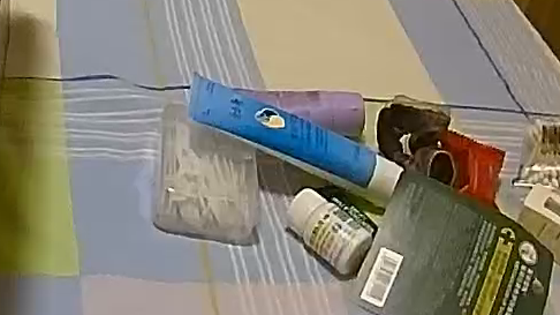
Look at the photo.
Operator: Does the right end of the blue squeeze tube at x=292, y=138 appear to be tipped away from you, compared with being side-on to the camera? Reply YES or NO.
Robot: YES
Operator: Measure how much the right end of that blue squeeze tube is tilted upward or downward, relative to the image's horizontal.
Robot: down by 24 deg
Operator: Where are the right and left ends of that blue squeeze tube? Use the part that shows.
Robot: x=395, y=186 and x=188, y=93
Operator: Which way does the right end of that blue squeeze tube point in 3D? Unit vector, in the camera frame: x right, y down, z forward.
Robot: x=0.91, y=0.39, z=0.13
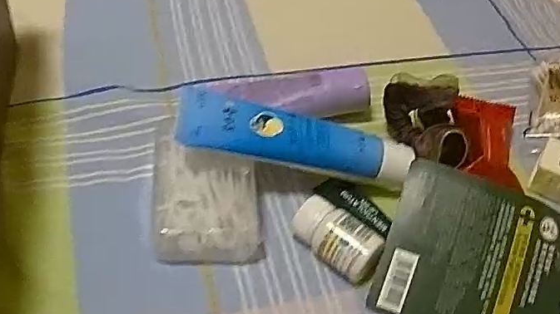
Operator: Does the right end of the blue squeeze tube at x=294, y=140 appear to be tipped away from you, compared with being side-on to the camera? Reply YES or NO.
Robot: YES
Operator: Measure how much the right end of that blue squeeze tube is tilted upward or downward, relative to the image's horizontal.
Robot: down by 14 deg
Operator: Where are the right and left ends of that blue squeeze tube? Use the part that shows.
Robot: x=411, y=170 and x=176, y=113
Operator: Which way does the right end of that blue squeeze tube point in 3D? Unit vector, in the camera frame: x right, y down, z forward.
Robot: x=0.96, y=0.23, z=0.13
